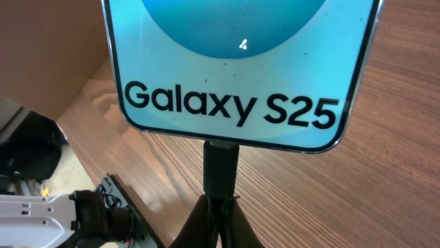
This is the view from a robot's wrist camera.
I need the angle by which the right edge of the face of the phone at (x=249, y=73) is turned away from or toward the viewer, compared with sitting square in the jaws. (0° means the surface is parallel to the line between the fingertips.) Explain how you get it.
Normal (right, down, forward): (-0.16, 0.34, -0.93)
Line between the fingertips: (1.00, 0.01, 0.00)
Result: Toward the viewer by 9 deg.
